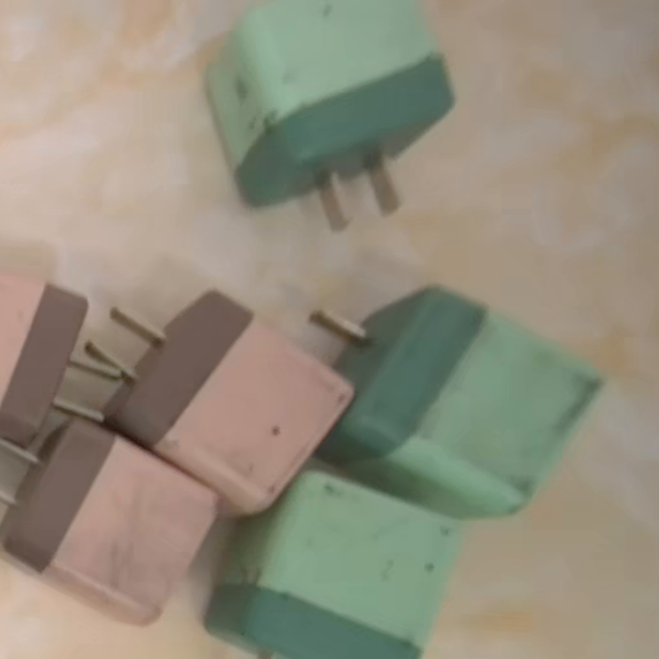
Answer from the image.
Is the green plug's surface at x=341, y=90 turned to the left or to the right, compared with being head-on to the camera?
Right.
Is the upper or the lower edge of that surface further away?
Upper.
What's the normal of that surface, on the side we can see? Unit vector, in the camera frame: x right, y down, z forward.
[0.47, -0.33, -0.82]
